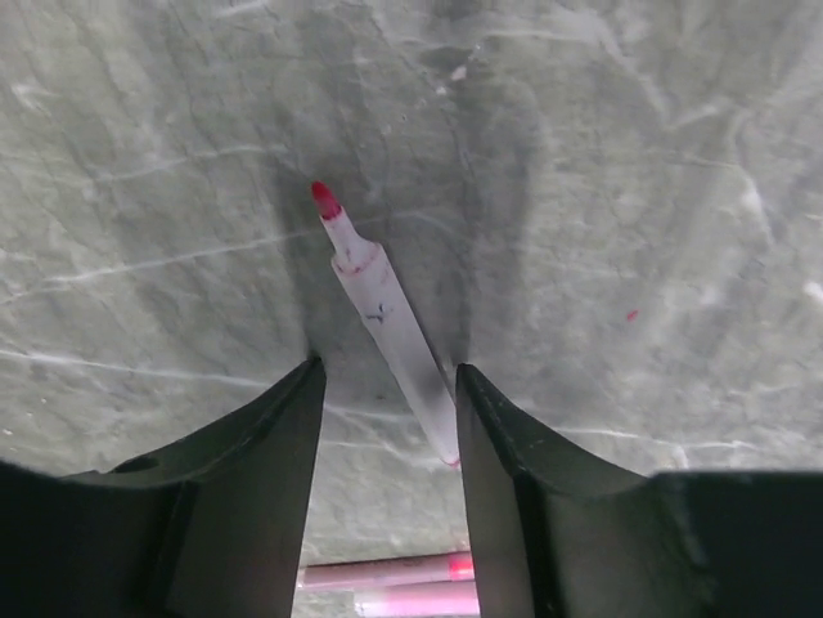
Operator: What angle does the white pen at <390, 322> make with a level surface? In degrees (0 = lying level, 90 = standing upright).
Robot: 2°
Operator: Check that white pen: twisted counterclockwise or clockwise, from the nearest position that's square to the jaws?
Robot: Counterclockwise
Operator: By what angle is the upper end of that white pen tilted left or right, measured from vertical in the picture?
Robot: 27° left
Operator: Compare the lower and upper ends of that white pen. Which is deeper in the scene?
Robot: The lower end
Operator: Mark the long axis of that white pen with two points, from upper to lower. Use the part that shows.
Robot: <317, 181> and <463, 462>
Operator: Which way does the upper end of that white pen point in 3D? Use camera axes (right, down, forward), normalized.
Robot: x=-0.32, y=-0.69, z=-0.65
